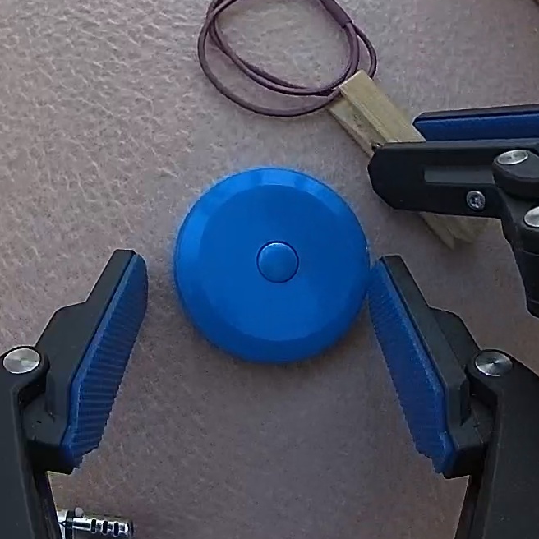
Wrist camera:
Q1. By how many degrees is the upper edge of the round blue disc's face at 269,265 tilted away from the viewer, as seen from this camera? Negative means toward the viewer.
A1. 3

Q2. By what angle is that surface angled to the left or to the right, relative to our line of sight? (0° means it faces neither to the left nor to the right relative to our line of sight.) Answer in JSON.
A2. {"direction": "right", "degrees": 10}

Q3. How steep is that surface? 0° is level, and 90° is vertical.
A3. 5 degrees

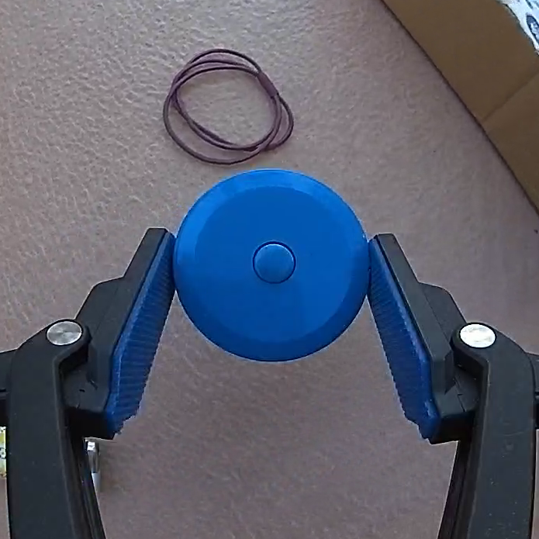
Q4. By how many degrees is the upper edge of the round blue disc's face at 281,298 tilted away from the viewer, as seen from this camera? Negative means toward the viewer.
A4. 0

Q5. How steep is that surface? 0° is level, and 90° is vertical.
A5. 11 degrees

